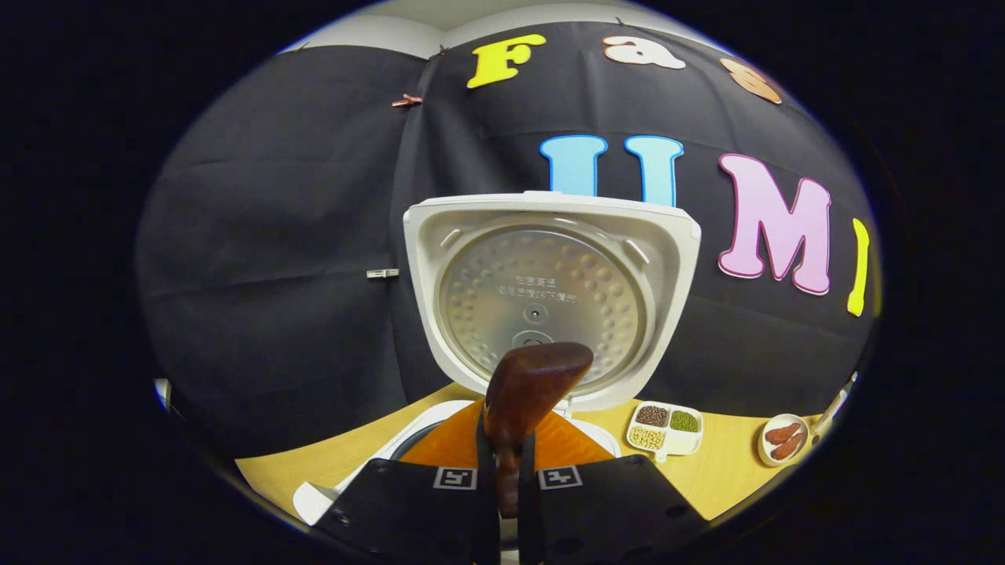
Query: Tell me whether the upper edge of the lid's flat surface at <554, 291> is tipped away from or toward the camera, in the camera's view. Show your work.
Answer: Normal (right, down, forward): (-0.33, 0.40, -0.85)
Result: Toward the camera.
